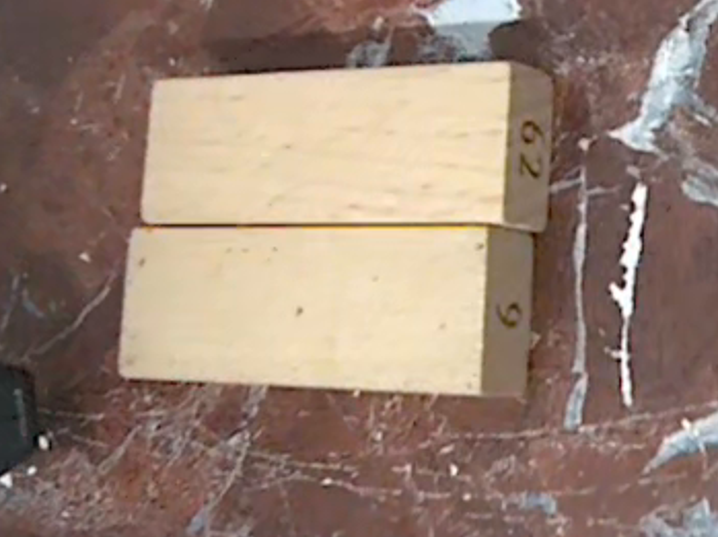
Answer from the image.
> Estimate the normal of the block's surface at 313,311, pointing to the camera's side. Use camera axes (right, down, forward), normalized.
[-0.60, -0.08, -0.79]
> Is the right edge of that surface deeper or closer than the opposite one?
Closer
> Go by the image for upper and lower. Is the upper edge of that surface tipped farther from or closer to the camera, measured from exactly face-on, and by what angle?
4 degrees farther
